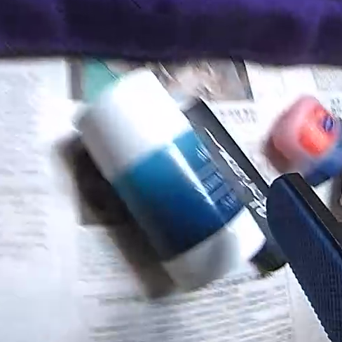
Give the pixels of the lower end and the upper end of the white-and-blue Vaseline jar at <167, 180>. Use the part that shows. <225, 275> and <109, 85>
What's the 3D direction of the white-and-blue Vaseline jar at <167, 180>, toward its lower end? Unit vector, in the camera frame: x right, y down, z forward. (0.52, 0.85, 0.00)
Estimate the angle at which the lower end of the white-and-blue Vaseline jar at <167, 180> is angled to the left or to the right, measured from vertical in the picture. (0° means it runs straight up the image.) 31° right.
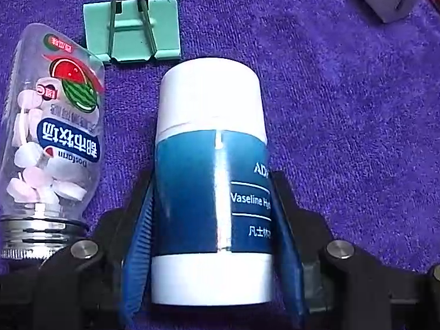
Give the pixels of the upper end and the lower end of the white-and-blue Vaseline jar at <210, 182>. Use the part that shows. <207, 58> and <213, 306>
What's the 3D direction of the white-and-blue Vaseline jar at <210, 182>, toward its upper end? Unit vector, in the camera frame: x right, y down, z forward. (-0.03, -0.95, 0.32)
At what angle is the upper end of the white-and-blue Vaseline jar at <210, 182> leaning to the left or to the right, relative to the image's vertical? 1° left.
